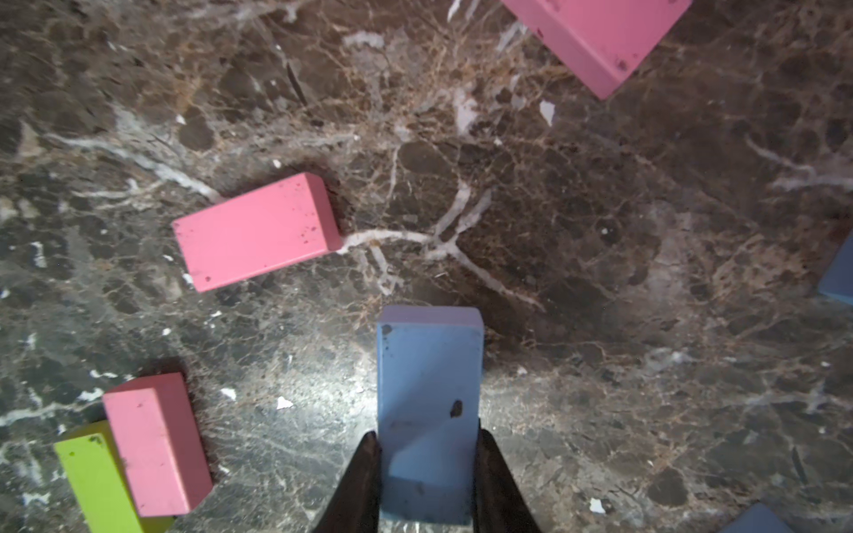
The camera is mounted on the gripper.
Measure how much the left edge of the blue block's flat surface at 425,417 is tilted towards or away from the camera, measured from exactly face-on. 1° away
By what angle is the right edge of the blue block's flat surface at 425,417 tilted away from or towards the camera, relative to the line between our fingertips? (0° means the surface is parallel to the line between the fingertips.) 1° towards
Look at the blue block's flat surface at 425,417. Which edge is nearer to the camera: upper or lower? upper
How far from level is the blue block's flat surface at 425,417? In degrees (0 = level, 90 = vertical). 5°
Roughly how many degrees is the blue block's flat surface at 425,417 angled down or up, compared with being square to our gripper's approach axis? 18° up
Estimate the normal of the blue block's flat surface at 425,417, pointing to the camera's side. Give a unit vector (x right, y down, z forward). (-0.01, 0.13, -0.99)
